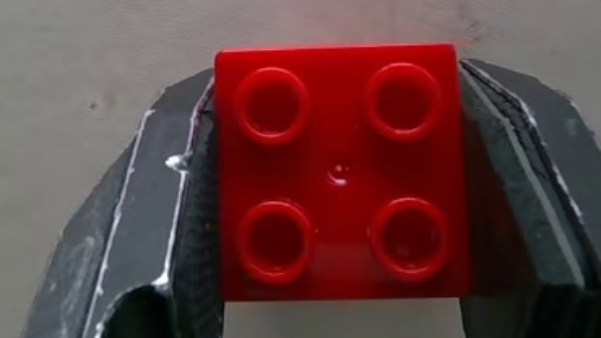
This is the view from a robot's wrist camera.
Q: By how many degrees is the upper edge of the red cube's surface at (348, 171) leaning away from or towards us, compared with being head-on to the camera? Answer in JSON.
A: {"direction": "none", "degrees": 0}
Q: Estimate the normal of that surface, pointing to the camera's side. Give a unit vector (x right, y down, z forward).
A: [-0.03, -0.01, -1.00]
